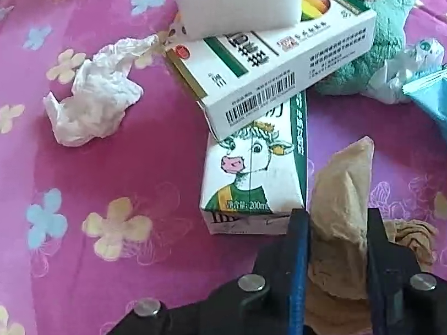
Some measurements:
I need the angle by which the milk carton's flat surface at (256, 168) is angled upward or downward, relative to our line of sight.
Up by 26 degrees.
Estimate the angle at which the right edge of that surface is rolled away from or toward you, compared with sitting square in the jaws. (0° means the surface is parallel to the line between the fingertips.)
Away by 9 degrees.
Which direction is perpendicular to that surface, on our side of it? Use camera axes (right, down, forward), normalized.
[-0.11, -0.43, -0.89]
